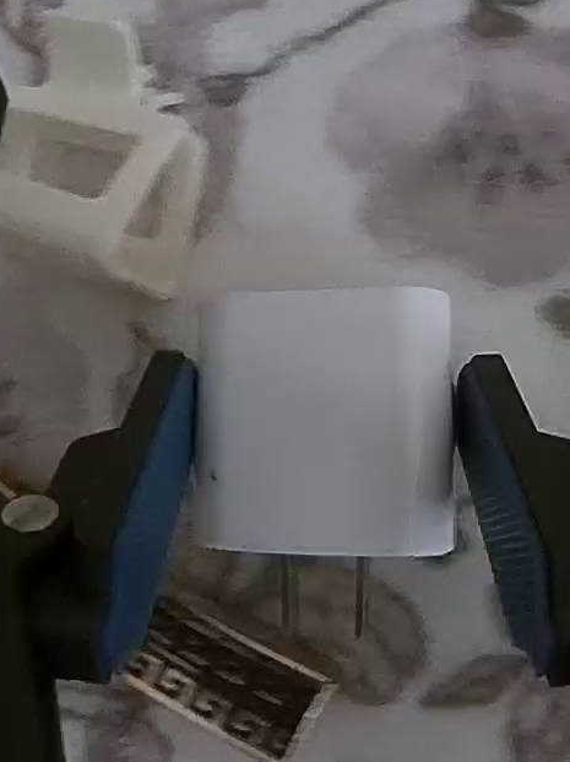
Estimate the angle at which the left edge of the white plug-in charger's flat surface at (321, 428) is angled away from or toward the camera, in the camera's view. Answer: 6° away
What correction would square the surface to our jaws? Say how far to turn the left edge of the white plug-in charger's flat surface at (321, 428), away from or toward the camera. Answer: turn it 7° toward the camera
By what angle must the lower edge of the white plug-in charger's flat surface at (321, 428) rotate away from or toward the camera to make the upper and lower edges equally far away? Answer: turn it 4° away from the camera
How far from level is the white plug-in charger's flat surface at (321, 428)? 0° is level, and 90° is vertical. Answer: 6°
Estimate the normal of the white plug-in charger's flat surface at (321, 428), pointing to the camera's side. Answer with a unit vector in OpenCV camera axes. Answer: (-0.16, -0.13, -0.98)
